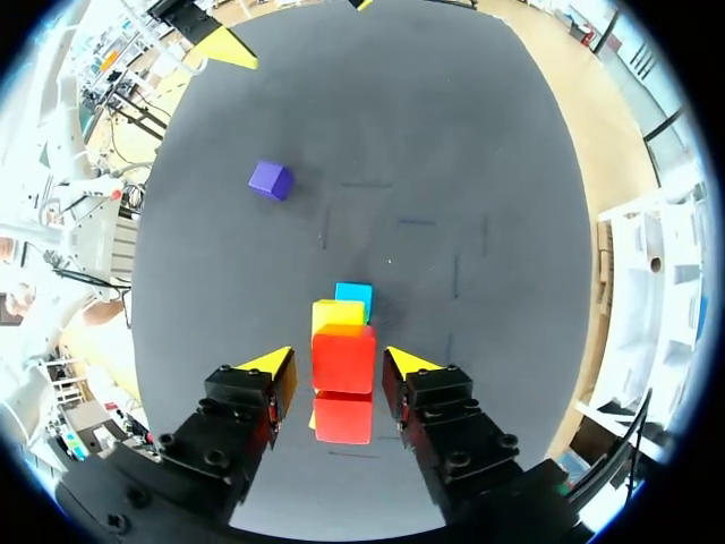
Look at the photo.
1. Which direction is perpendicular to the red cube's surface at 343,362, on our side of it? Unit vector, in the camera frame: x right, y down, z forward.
[-0.08, -0.04, -1.00]
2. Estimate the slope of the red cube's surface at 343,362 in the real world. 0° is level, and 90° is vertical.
0 degrees
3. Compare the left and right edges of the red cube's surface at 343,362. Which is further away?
Left
